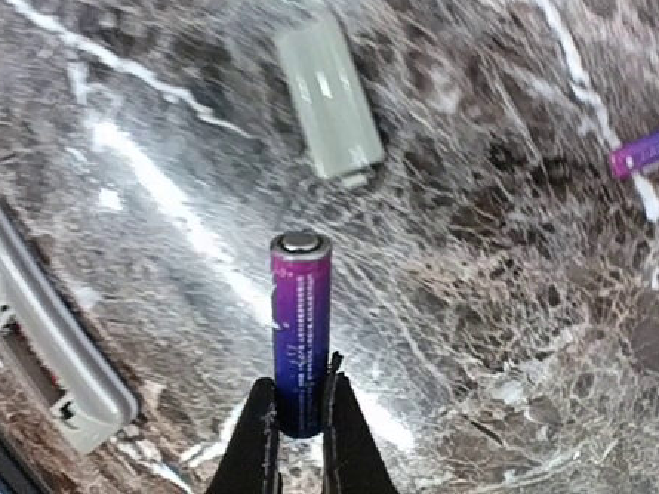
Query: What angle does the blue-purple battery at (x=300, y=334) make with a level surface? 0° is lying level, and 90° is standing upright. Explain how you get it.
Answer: Ends: lower (x=301, y=437); upper (x=299, y=232)
Axis, upper to lower (right, down, forward): (-0.01, 0.92, 0.38)
Up: (-0.23, 0.20, -0.95)
Result: 10°.
